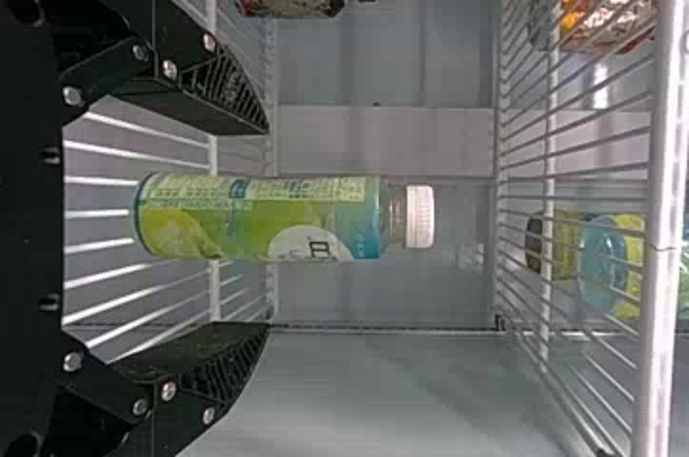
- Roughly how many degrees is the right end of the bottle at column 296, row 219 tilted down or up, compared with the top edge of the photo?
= 0 degrees
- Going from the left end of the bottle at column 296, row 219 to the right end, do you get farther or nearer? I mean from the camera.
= Nearer
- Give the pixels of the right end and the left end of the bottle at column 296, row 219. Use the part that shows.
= column 433, row 220 and column 134, row 218
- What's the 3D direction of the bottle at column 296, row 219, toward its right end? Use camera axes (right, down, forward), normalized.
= x=0.99, y=0.00, z=-0.10
